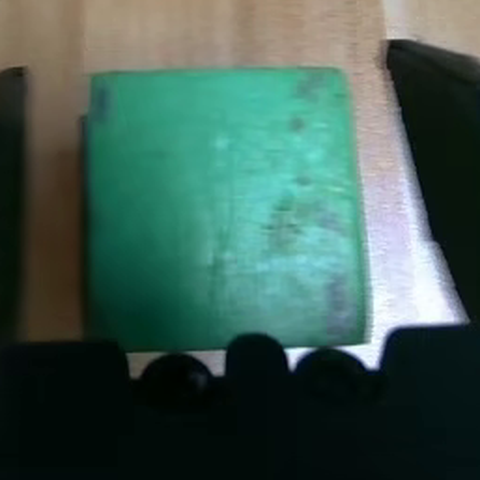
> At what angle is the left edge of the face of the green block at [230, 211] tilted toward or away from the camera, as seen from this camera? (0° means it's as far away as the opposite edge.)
toward by 8 deg
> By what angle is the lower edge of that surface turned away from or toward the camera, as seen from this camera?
toward by 3 deg
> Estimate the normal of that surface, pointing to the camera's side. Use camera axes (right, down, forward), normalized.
[0.14, -0.02, -0.99]
